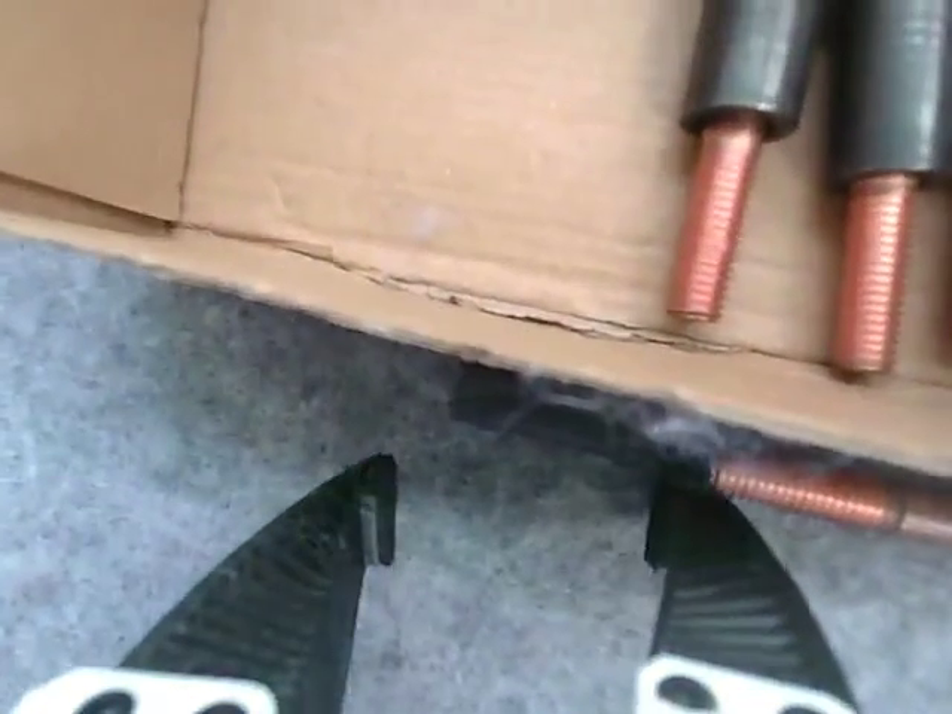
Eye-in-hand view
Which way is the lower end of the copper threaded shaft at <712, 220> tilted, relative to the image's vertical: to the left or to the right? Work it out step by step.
Ends: lower <688, 320>; upper <739, 112>
Result: Left
